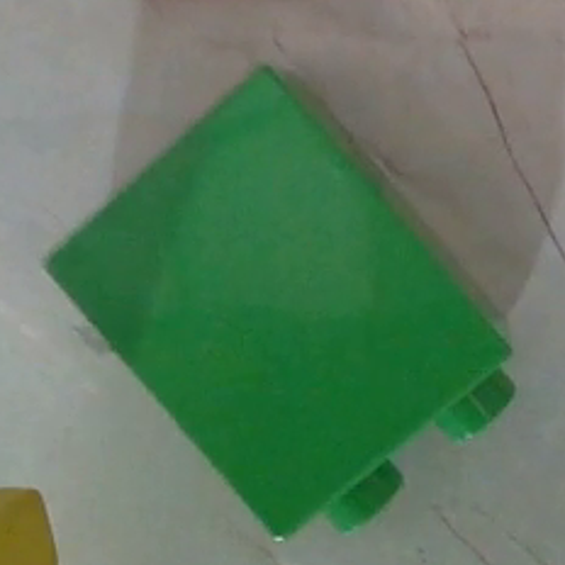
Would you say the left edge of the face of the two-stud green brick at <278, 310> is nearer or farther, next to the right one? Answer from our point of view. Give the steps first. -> Normal (right, down, forward): x=-0.21, y=0.16, z=-0.96
Result: Farther
